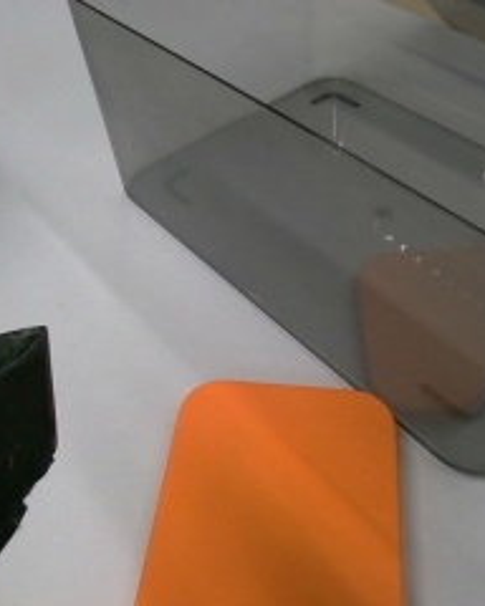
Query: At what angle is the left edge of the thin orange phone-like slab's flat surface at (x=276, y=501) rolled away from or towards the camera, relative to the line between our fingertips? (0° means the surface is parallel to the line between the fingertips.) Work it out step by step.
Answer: Normal (right, down, forward): [-0.07, -0.64, -0.77]
Line between the fingertips: [1.00, 0.01, -0.03]
Result: Away by 2 degrees
